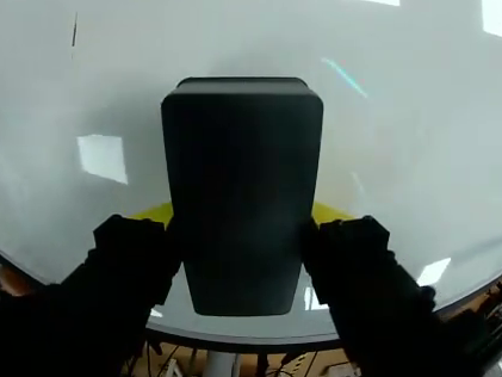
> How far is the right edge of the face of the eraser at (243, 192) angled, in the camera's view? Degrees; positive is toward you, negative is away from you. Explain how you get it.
Normal (right, down, forward): [0.04, 0.49, -0.87]
Result: -1
